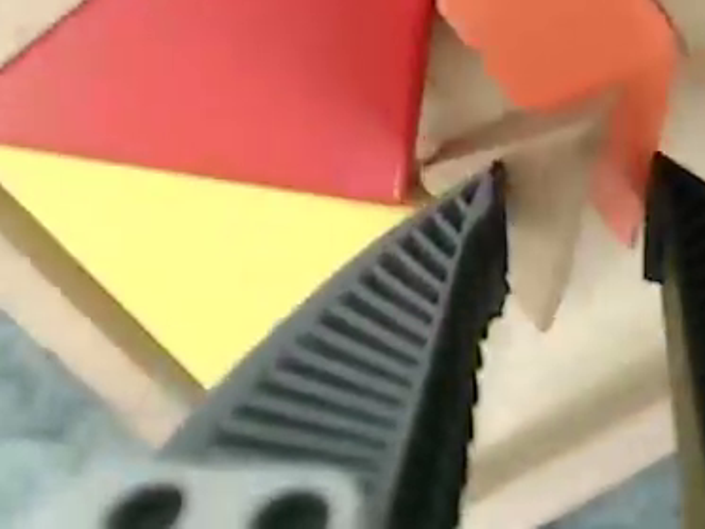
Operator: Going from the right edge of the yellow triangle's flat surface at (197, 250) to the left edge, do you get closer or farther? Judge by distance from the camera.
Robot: Farther
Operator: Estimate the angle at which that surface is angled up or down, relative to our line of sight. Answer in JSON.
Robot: {"direction": "down", "degrees": 33}
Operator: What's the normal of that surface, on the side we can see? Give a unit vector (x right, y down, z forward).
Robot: [-0.24, 0.53, -0.81]
